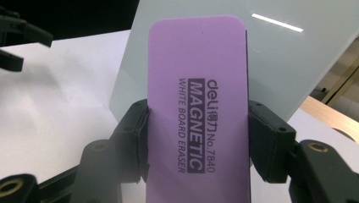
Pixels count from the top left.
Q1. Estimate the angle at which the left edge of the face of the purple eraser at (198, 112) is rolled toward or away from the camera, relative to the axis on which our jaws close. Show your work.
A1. Normal (right, down, forward): (-0.14, -0.05, -0.99)
Line between the fingertips: (1.00, 0.01, 0.01)
Result: Away from the camera by 9 deg.

